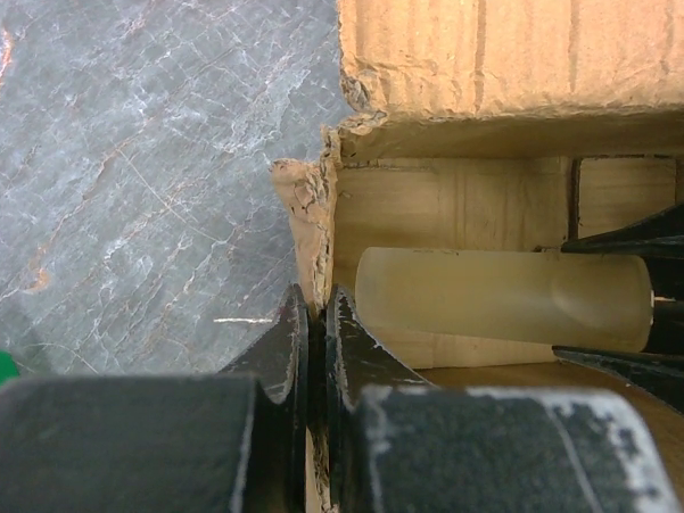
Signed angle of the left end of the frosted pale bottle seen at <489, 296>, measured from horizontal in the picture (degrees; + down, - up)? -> -4
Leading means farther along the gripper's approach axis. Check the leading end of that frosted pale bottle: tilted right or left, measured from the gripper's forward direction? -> left
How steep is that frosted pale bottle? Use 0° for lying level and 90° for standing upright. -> 20°
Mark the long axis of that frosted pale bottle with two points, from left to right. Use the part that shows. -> <355, 286> and <652, 307>
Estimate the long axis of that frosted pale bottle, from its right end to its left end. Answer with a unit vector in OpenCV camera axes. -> x=-0.95, y=-0.05, z=0.32
